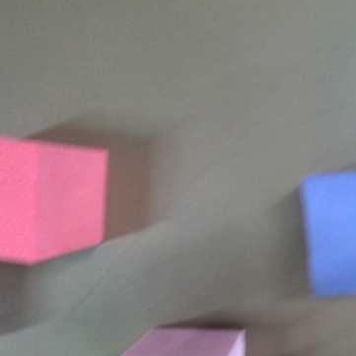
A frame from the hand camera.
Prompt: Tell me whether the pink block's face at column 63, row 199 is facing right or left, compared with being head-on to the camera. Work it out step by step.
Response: Normal (right, down, forward): x=0.92, y=0.10, z=-0.37
Result: Right

